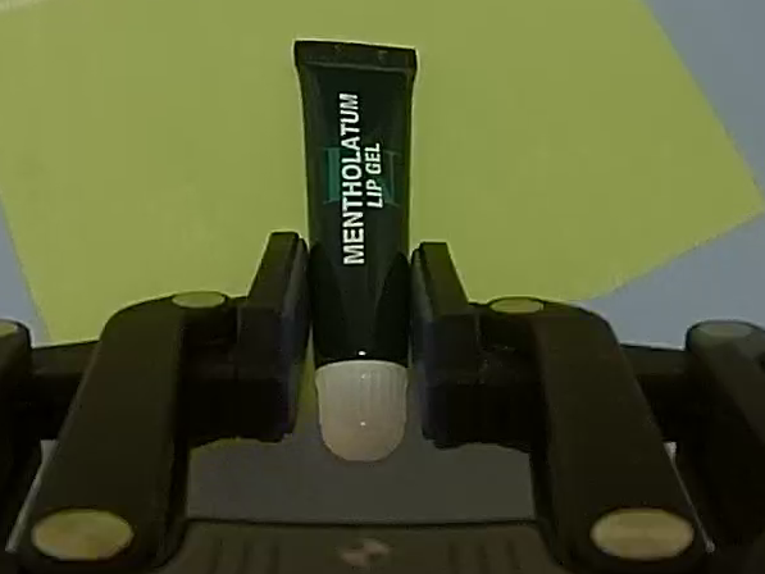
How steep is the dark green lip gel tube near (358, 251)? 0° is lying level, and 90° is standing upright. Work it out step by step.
Ends: lower (362, 461); upper (355, 39)
Axis, upper to lower (right, down, forward): x=0.03, y=0.99, z=-0.17
Up: x=0.19, y=-0.20, z=-0.96
Result: 2°.

